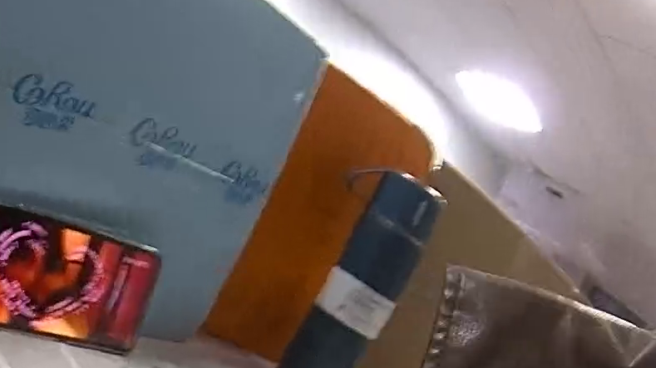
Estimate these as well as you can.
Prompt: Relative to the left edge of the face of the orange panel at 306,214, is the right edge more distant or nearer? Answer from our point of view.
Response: more distant

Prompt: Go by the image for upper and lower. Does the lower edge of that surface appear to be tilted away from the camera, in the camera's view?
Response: yep

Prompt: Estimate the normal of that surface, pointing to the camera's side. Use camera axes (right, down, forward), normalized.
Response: [0.43, 0.21, -0.88]

